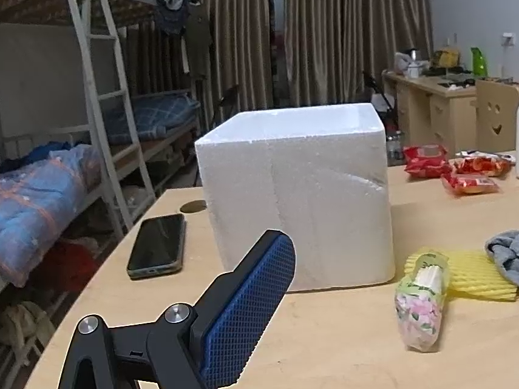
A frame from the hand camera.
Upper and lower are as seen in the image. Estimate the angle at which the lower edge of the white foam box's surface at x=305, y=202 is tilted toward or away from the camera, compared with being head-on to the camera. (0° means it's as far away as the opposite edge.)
23° away
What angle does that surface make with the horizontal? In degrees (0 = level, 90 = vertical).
90°
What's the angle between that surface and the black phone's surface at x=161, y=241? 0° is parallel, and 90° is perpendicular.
90°
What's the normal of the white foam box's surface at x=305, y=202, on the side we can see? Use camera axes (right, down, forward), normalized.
[-0.20, 0.37, -0.91]
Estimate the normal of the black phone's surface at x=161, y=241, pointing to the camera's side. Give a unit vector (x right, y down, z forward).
[-0.17, -0.92, -0.34]
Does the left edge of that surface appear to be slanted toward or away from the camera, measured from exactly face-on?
away
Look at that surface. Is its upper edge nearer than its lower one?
no
